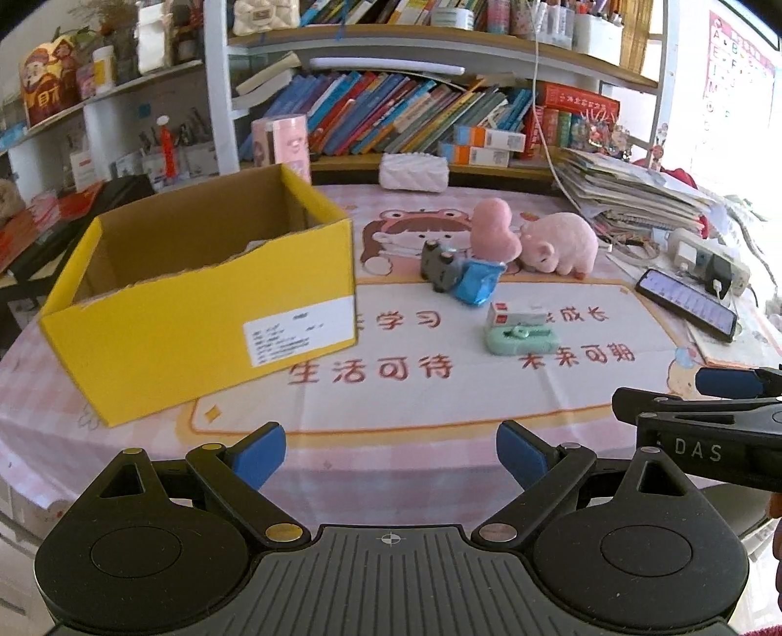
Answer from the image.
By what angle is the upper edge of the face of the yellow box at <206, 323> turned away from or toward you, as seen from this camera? Toward by 34 degrees.
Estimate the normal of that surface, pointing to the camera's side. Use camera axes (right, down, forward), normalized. x=0.48, y=0.56, z=-0.68
